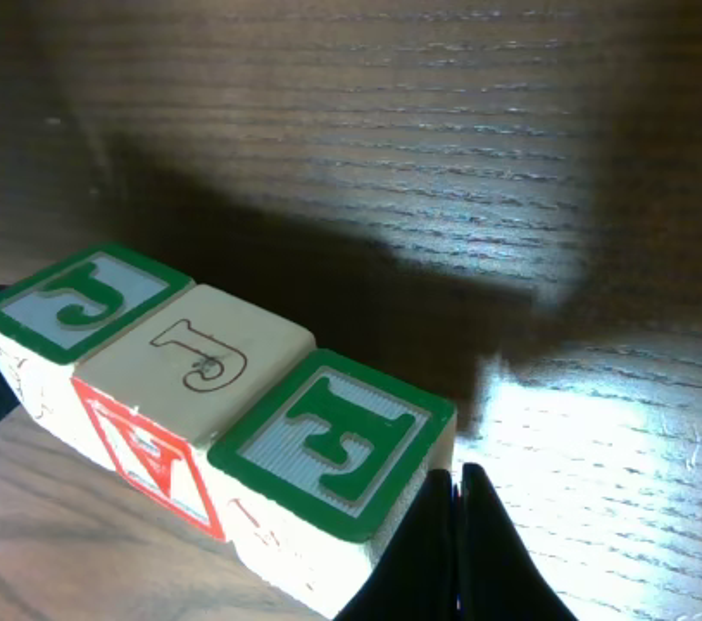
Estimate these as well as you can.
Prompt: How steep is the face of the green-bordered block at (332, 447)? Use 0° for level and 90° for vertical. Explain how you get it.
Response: Normal (right, down, forward): [-0.05, -0.73, -0.68]
Up: [-0.46, 0.35, -0.82]
Result: 71 deg

